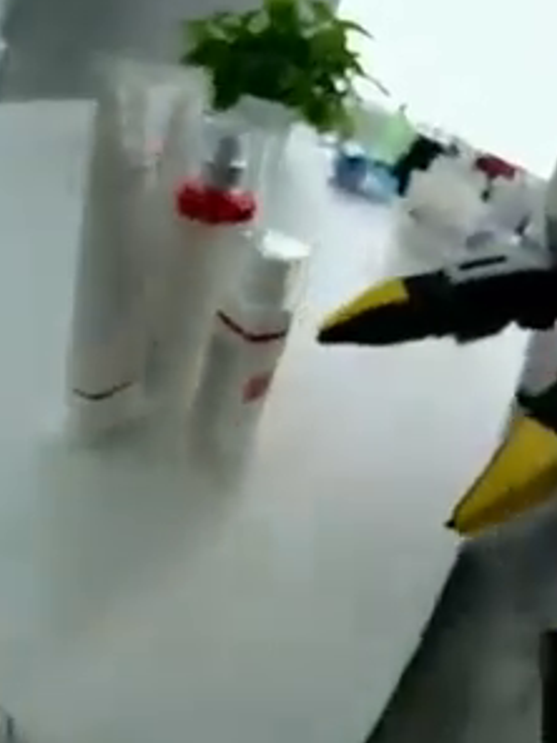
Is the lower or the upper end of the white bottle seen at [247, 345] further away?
The lower end.
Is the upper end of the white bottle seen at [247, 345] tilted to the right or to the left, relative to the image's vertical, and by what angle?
18 degrees to the right.
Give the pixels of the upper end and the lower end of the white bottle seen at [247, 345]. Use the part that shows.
[283, 234] and [211, 457]
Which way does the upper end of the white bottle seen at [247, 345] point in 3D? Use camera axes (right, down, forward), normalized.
[0.30, -0.82, -0.48]
